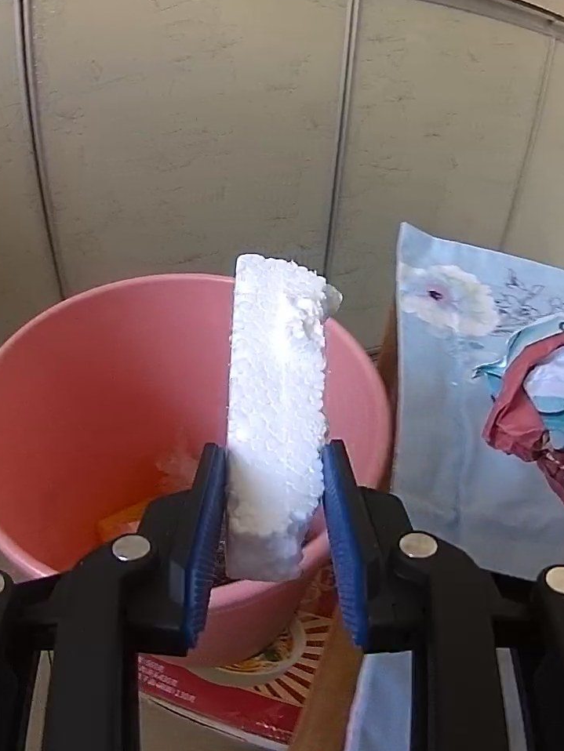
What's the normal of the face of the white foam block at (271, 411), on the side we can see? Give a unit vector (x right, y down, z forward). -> [0.03, -0.44, -0.90]
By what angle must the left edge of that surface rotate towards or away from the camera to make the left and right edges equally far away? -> 0 deg
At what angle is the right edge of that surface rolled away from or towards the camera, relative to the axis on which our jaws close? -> 0 deg
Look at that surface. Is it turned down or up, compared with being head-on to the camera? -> Up
